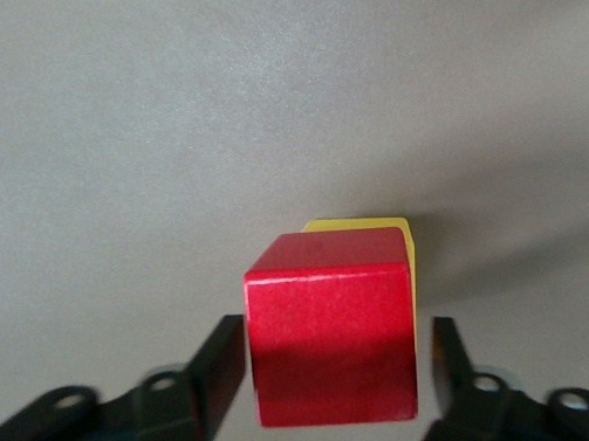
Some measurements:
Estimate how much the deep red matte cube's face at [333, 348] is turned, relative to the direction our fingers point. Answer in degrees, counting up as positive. 0
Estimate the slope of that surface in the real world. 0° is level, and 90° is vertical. 1 deg
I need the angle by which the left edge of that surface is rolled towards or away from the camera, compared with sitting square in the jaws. away by 1 deg
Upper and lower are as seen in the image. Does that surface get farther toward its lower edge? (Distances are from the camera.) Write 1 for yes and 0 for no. 1
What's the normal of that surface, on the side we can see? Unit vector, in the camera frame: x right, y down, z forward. (-0.18, 0.20, -0.96)
